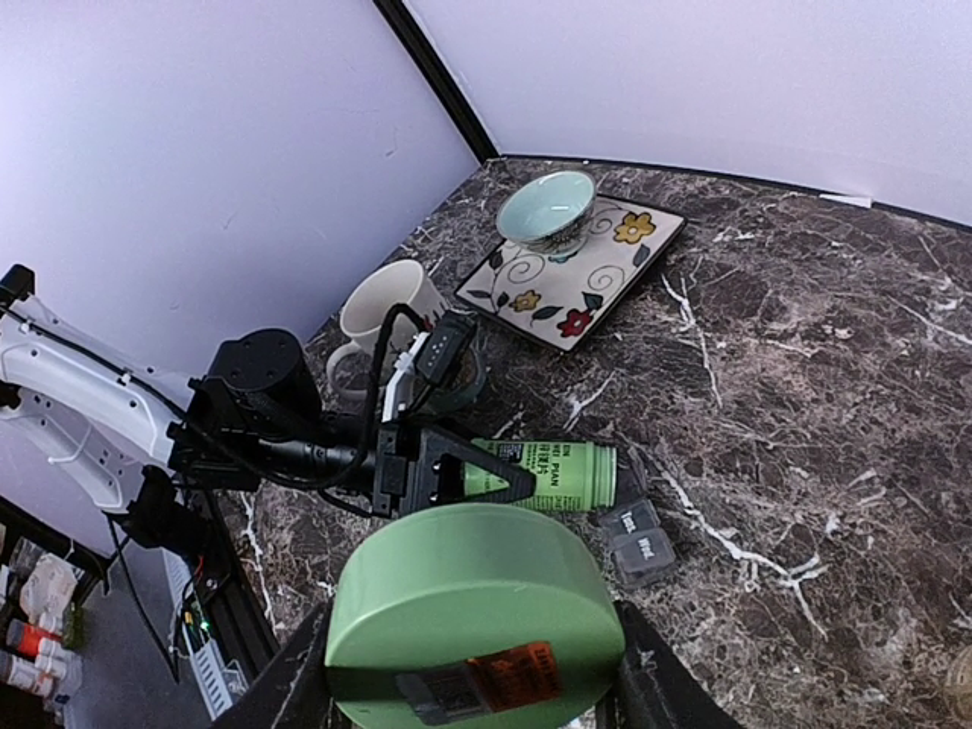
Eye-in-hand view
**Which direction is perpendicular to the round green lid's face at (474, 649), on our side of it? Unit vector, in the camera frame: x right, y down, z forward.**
[0.09, 0.30, -0.95]

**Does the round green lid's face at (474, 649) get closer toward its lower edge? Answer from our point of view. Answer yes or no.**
no

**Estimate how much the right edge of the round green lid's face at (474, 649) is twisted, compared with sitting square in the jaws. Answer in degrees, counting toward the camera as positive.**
-4

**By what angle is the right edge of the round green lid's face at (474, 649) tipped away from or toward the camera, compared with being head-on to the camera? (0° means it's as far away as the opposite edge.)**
away by 6 deg

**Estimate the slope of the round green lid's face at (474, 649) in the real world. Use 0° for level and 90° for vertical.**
66 deg

